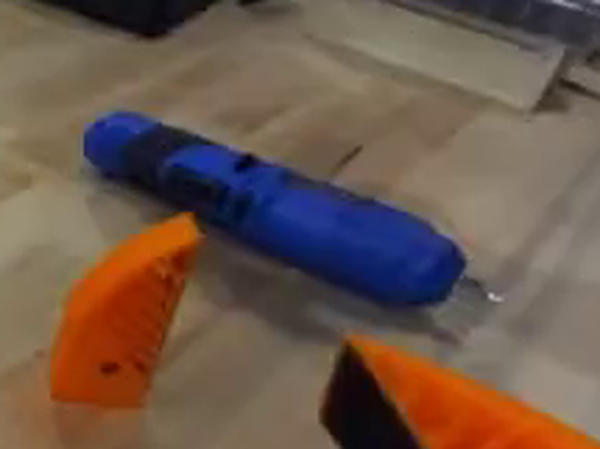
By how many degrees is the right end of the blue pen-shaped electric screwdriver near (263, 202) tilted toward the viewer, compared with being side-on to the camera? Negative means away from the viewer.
15
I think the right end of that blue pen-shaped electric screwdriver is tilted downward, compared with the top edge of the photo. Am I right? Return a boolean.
True
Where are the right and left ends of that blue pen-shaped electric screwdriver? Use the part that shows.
(455, 288) and (89, 125)
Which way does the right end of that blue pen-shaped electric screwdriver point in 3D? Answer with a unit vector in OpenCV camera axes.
(0.87, 0.44, -0.22)
